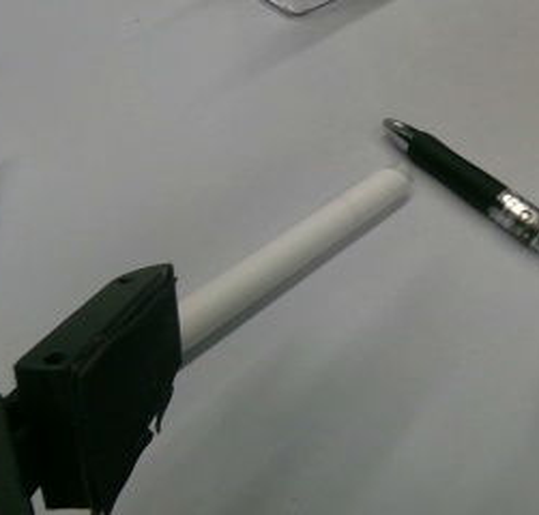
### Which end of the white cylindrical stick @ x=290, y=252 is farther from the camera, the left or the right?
Right.

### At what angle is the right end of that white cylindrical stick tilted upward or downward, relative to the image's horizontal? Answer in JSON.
{"direction": "up", "degrees": 34}

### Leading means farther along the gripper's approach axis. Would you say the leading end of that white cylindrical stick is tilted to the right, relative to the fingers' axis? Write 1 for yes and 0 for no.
1

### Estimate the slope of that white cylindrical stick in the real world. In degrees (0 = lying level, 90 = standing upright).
1°.

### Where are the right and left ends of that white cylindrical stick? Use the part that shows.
x=407, y=172 and x=171, y=334

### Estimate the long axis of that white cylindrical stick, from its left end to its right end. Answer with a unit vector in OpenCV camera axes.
x=0.80, y=-0.54, z=0.26

